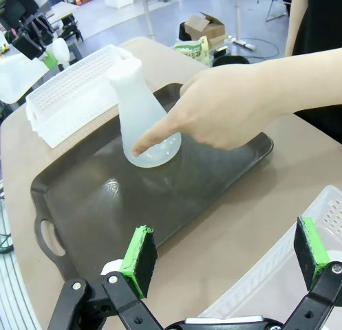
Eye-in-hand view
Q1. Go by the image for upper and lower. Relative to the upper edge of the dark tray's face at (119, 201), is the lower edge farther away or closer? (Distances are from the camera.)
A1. Closer.

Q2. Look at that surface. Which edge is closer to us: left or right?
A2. Right.

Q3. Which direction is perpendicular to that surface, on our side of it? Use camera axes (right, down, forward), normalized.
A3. (-0.23, -0.60, -0.77)

